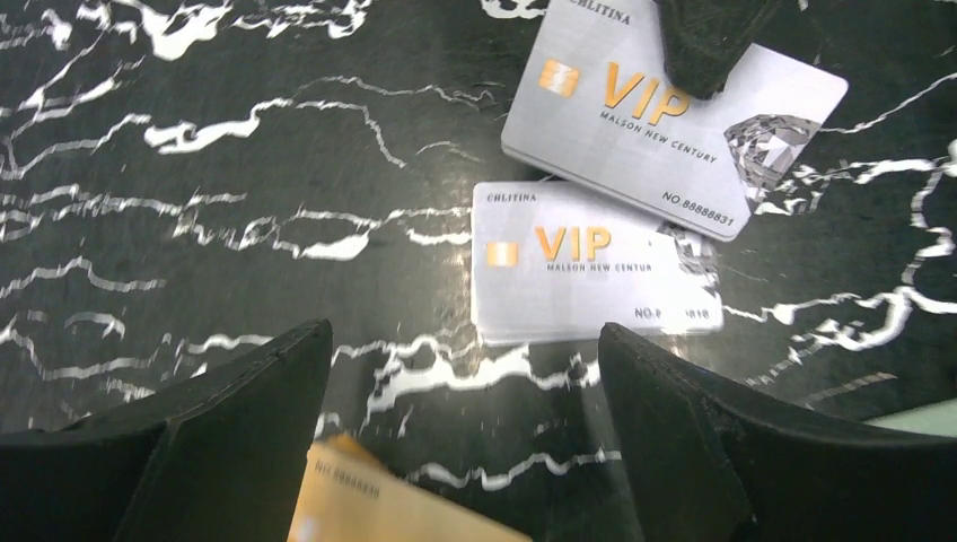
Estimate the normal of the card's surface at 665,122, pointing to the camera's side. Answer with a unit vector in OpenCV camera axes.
x=-0.20, y=0.51, z=-0.83

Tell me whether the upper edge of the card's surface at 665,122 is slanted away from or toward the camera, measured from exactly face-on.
toward

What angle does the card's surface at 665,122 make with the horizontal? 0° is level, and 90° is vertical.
42°

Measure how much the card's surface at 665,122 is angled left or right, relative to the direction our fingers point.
13° left

